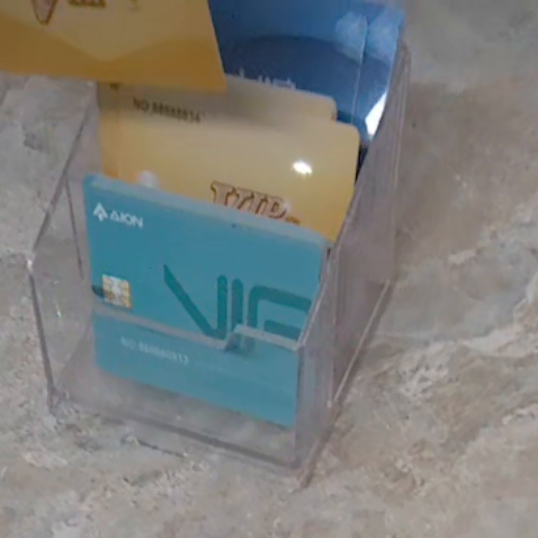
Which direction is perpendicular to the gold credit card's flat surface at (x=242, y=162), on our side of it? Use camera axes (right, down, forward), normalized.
[-0.41, 0.18, -0.89]
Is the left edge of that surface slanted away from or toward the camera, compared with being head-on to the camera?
Away.
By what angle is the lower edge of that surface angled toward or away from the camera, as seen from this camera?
7 degrees away.
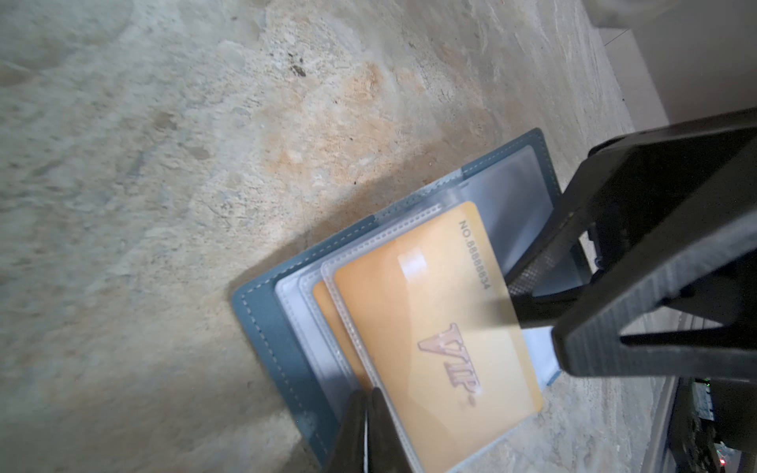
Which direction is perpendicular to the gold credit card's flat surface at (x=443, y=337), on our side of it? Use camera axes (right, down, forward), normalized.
[0.15, 0.06, -0.99]
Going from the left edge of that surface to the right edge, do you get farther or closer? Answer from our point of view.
Farther.
